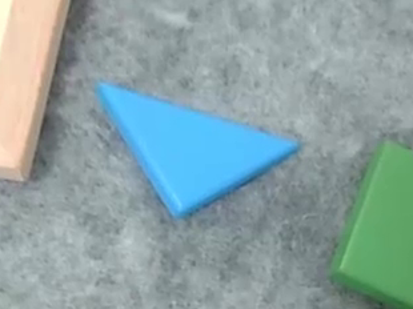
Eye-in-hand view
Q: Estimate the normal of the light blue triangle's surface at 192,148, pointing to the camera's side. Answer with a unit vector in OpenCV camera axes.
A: x=0.15, y=-0.35, z=-0.93
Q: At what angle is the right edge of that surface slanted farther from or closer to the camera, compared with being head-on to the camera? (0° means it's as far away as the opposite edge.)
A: Farther by 8 degrees.
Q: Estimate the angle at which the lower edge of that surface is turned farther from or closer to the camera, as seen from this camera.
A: Closer by 21 degrees.
